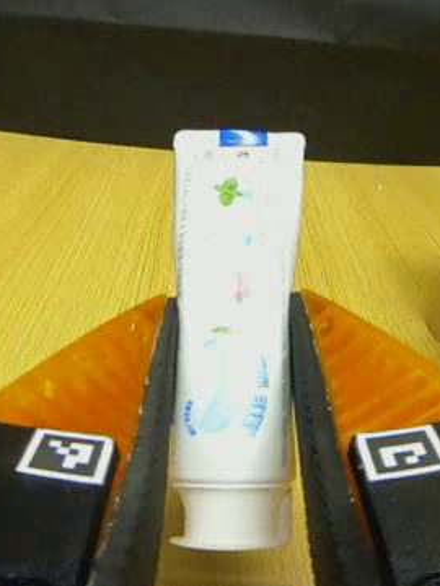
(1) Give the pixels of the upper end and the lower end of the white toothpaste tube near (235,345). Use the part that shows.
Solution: (235,130) and (236,551)
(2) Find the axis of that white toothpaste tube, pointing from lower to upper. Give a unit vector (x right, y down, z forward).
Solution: x=0.01, y=-1.00, z=0.05
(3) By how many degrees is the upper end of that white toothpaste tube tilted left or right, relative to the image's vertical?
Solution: 0 deg
